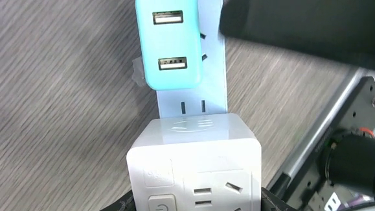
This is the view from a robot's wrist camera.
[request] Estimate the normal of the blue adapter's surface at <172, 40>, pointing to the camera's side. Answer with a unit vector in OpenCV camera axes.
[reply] [0.02, 0.11, -0.99]
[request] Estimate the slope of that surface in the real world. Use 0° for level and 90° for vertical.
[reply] 26 deg
